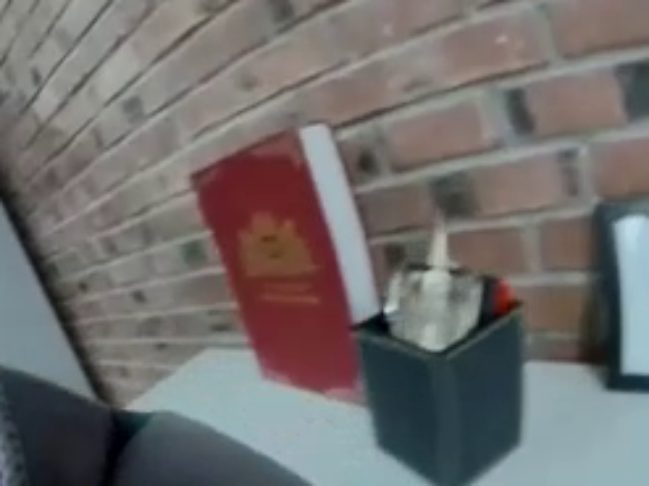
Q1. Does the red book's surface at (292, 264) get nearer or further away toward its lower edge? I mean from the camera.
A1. further away

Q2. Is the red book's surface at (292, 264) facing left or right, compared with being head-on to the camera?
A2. left

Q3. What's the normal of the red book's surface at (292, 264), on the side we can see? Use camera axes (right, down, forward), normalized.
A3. (-0.59, 0.33, -0.74)

